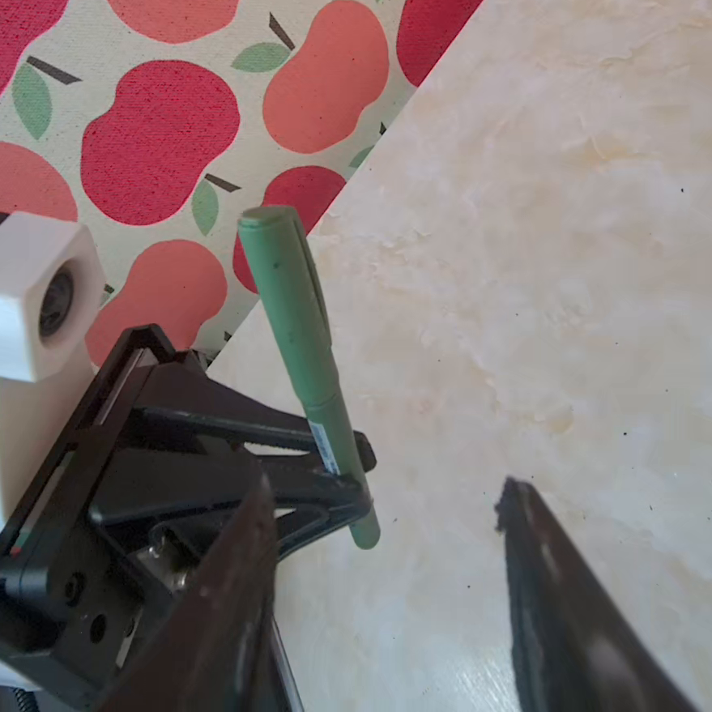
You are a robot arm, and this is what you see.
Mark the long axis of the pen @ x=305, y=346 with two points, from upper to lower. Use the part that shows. x=262, y=205 and x=352, y=501
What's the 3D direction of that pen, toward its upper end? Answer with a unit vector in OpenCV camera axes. [-0.18, -0.66, -0.73]
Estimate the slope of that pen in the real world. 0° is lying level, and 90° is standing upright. 56°
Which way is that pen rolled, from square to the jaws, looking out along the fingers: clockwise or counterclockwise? counterclockwise
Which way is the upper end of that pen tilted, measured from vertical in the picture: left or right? left
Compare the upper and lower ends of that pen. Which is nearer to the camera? upper
